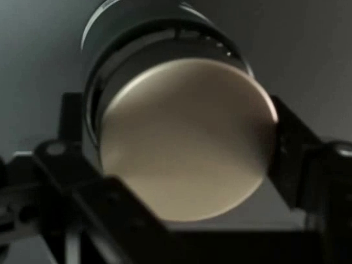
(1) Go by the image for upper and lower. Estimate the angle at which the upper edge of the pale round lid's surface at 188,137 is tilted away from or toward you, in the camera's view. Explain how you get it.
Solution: Normal (right, down, forward): (0.18, 0.37, -0.91)
Result: Toward by 23 degrees.
